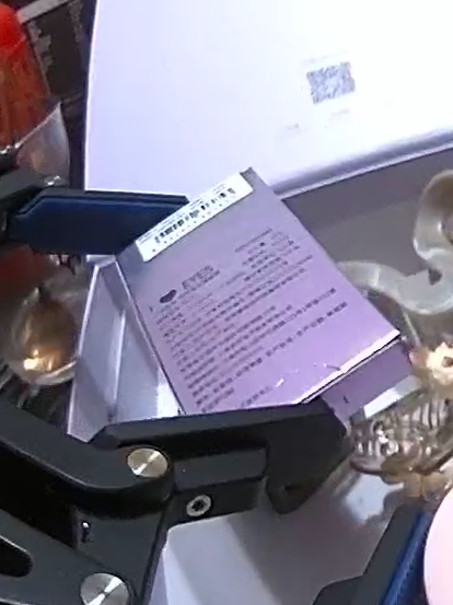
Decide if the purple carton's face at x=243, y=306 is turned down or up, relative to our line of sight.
up

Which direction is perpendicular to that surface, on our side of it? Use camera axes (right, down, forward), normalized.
(-0.40, -0.64, -0.65)

